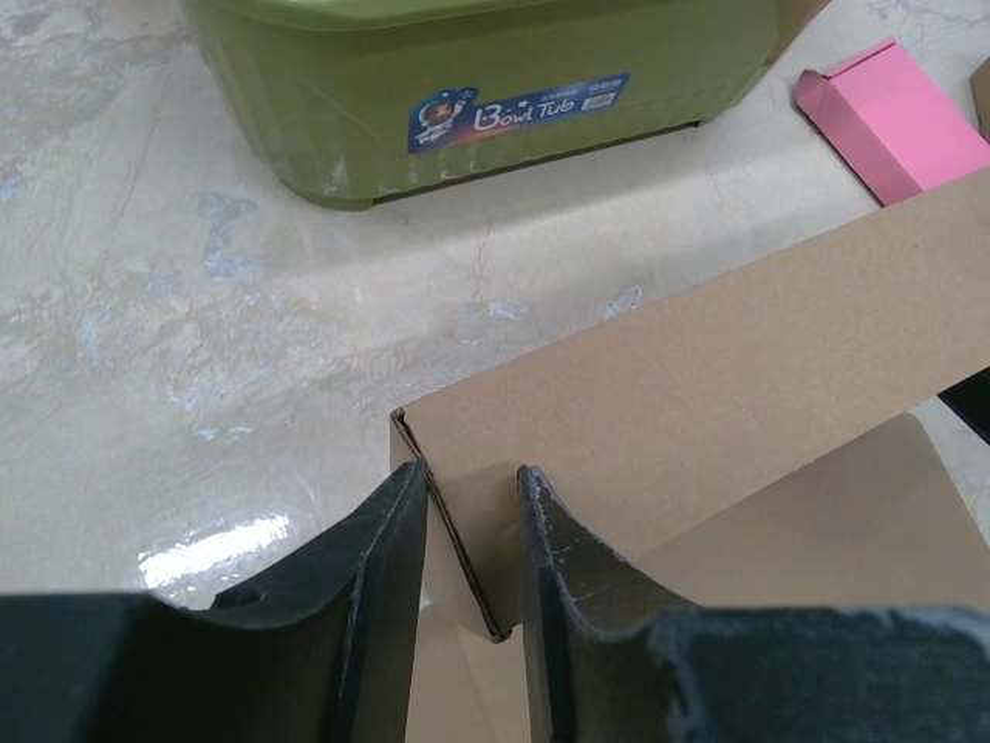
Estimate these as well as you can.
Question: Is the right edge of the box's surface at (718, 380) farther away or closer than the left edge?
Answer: Farther away.

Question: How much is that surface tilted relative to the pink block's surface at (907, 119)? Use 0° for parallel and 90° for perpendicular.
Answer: 4°.

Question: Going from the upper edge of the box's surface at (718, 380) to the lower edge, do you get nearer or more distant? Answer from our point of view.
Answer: Nearer.

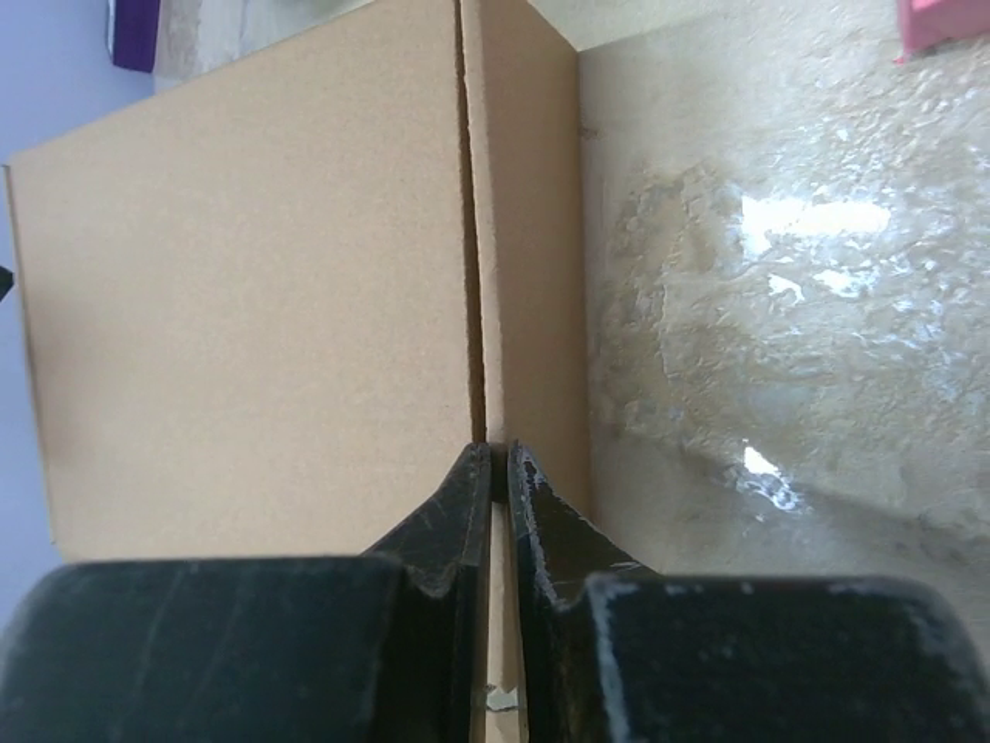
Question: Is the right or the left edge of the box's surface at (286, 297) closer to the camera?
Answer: Right.

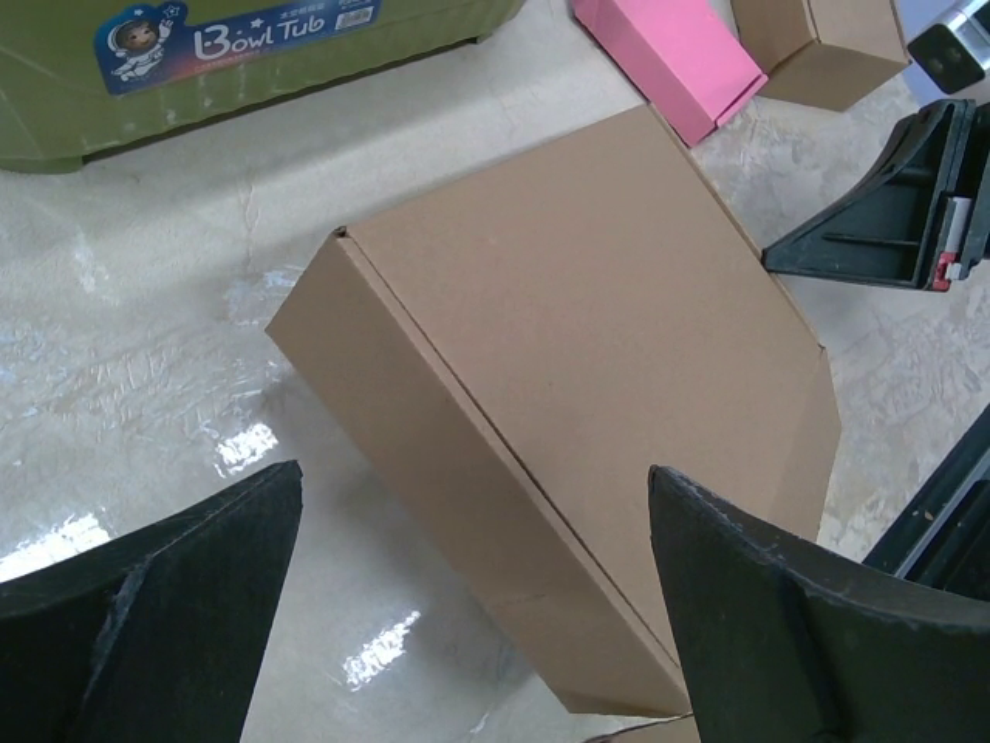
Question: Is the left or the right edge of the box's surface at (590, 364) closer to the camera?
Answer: Left.

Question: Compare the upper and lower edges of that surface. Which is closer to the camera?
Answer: Lower.

